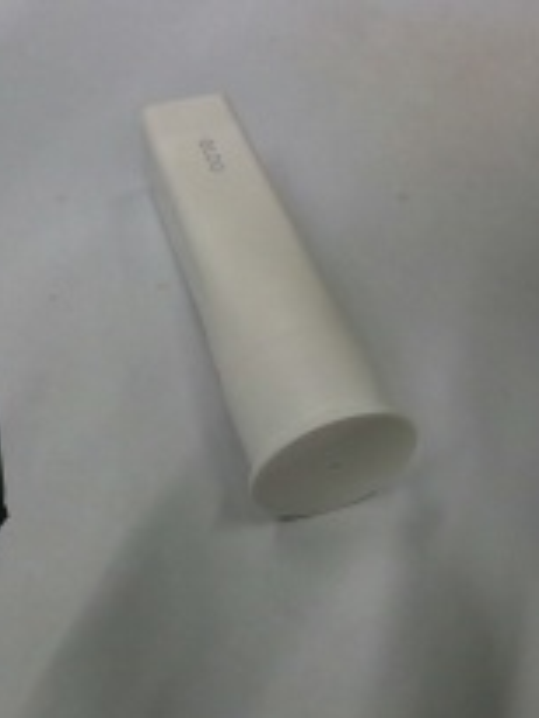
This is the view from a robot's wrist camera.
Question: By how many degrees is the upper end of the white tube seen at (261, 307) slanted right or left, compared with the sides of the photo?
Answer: Left by 22 degrees.

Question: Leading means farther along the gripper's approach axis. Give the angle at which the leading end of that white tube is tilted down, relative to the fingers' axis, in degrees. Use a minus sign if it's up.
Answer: -39

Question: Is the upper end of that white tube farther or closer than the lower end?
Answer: Farther.

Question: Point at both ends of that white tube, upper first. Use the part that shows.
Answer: (173, 95) and (344, 507)

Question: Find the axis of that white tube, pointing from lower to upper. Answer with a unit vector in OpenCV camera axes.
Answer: [-0.30, -0.76, 0.58]

